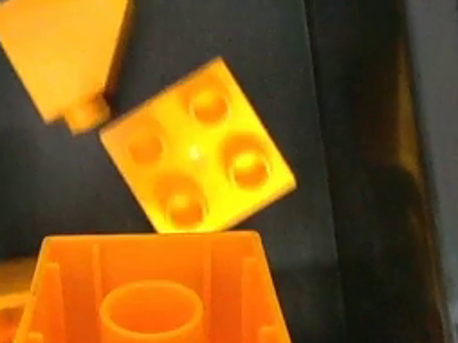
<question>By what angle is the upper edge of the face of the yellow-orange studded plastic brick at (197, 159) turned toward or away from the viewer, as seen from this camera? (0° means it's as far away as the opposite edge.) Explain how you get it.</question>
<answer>Normal (right, down, forward): x=0.03, y=0.06, z=-1.00
Result: toward the viewer by 2 degrees</answer>
